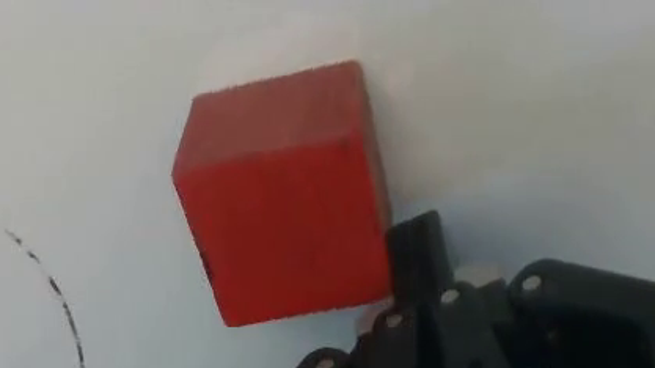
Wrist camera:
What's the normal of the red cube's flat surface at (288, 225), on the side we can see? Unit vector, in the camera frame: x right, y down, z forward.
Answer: [-0.03, 0.43, -0.90]
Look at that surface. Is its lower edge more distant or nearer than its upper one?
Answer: more distant
